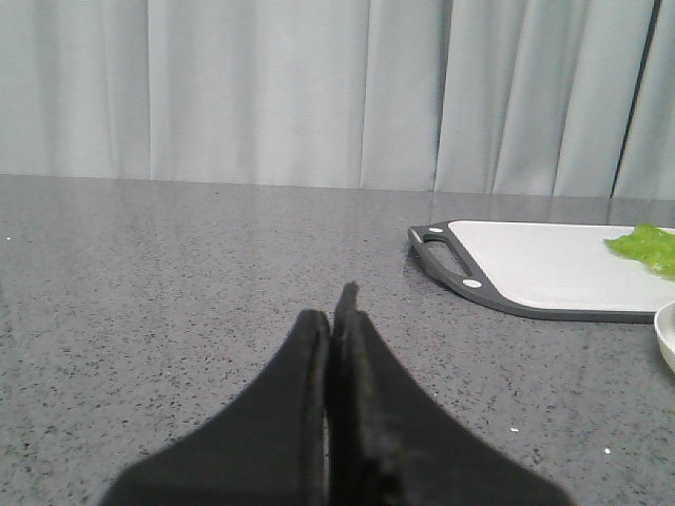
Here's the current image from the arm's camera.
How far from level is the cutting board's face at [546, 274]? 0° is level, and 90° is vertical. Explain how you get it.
Normal (right, down, forward): x=0.05, y=-0.94, z=-0.33
Up: x=0.04, y=-0.94, z=-0.34
Result: 1 deg
